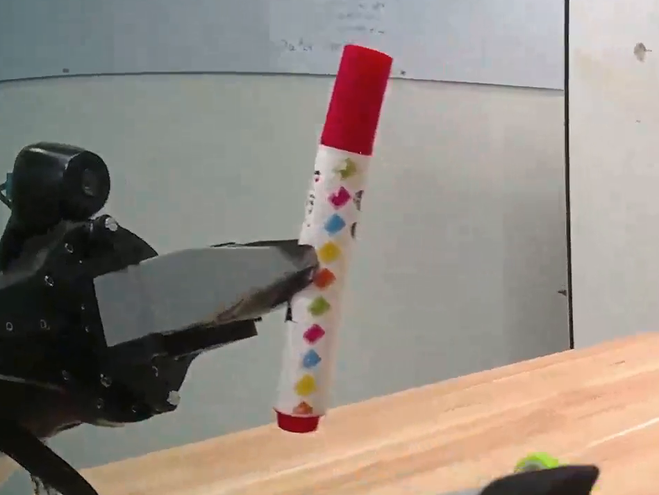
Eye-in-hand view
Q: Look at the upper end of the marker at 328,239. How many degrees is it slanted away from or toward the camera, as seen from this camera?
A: 6° toward
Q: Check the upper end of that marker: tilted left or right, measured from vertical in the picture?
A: right
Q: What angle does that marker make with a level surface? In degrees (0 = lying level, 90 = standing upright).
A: 76°
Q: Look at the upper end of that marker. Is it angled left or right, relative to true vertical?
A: right
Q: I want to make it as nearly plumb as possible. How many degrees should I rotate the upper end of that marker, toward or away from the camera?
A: turn it 2° toward the camera
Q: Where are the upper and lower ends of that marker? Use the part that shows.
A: 369,48 and 300,432
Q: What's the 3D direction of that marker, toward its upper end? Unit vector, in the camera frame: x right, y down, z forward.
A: (0.18, -0.98, -0.11)
